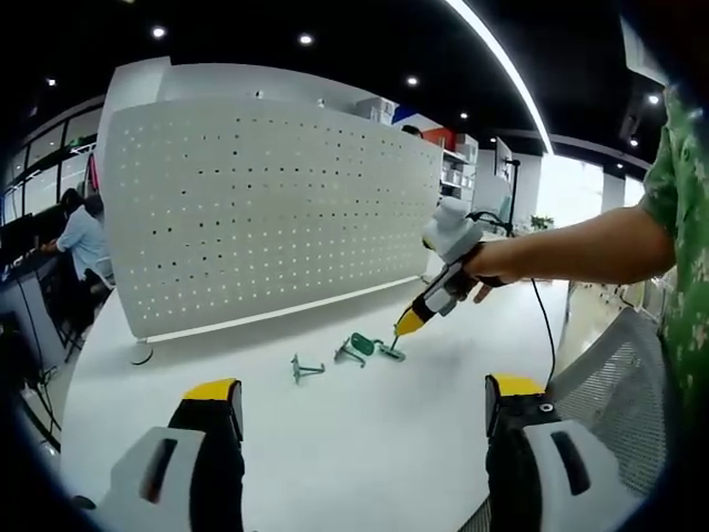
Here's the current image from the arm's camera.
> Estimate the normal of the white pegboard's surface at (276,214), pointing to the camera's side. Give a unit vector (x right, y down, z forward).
x=0.59, y=0.31, z=-0.75
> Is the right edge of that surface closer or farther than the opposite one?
farther
